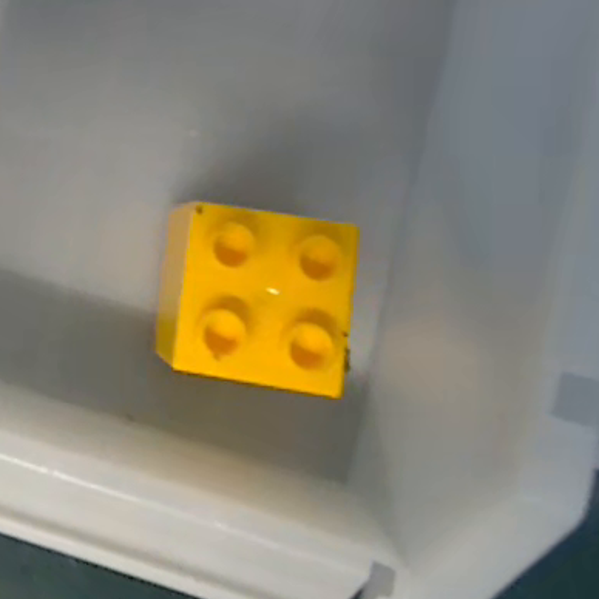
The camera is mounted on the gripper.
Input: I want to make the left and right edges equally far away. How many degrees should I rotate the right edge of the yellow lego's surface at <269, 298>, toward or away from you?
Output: turn it 10° toward me
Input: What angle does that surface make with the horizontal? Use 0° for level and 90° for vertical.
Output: 4°
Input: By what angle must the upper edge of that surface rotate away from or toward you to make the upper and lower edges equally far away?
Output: turn it 3° toward me
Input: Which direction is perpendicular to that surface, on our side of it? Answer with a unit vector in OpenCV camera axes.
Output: x=0.20, y=-0.05, z=-0.98
